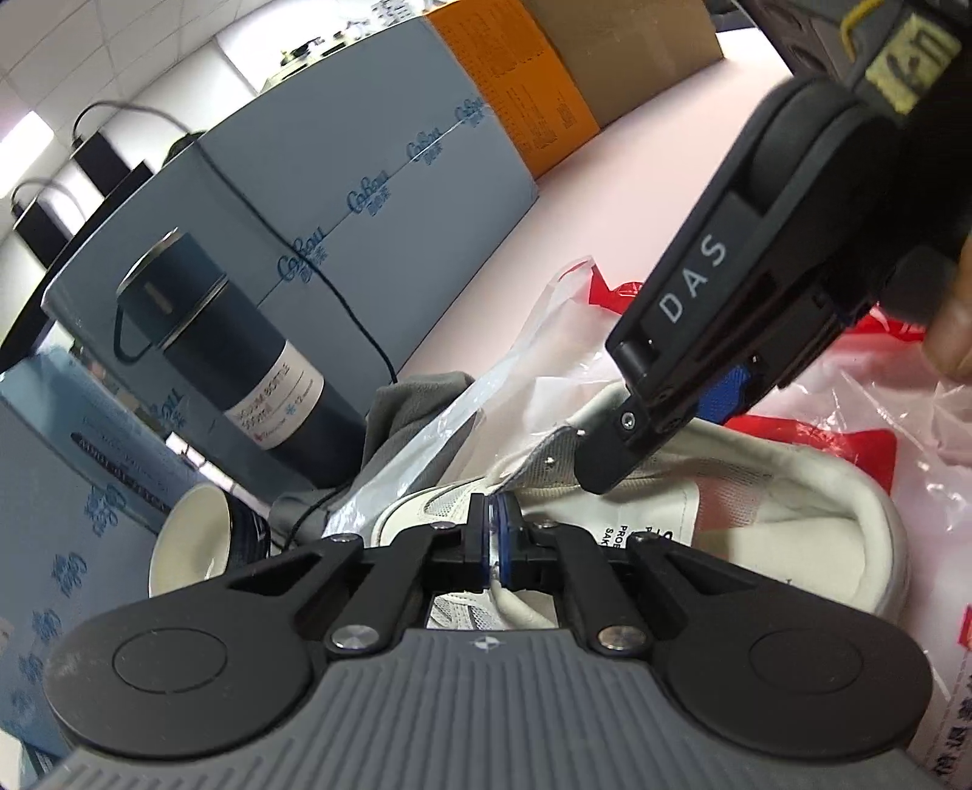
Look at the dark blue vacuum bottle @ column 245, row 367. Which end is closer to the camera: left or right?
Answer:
Left
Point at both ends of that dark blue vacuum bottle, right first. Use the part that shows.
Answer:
column 357, row 470 and column 142, row 257
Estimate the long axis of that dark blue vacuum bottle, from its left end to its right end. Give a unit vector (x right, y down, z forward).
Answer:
[0.51, 0.64, 0.57]
